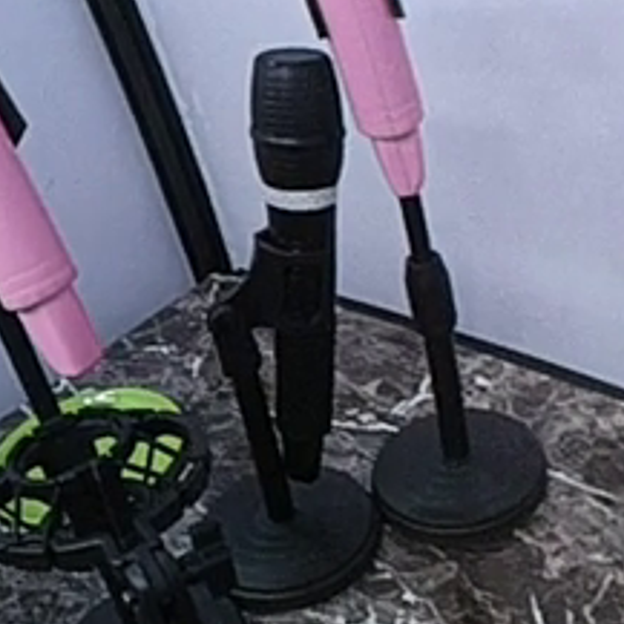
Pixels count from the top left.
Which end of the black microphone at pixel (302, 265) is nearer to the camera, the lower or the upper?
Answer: The upper end
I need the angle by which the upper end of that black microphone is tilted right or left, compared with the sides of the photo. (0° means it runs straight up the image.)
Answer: Left by 2°
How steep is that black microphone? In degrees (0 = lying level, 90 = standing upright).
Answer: 78°
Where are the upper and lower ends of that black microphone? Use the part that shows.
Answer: (289, 49) and (301, 481)
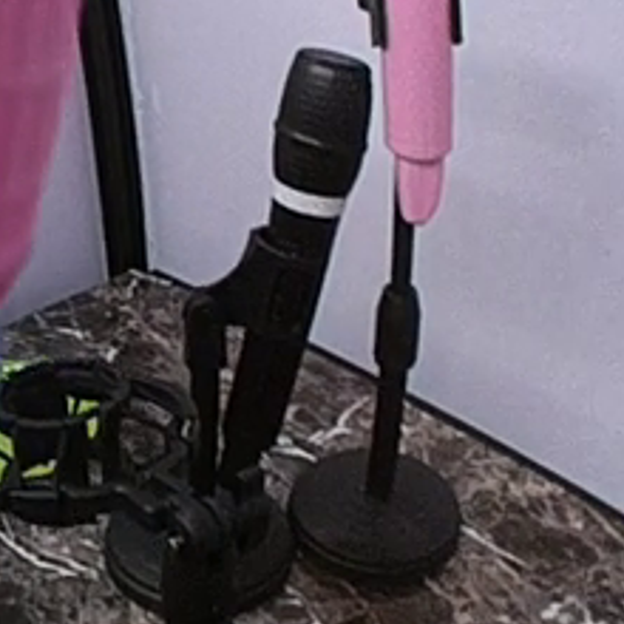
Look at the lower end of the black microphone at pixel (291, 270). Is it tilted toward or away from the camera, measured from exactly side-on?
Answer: Away from the camera
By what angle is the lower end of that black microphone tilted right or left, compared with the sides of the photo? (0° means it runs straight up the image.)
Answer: Left by 14°
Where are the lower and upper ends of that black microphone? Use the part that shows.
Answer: (230, 484) and (335, 52)
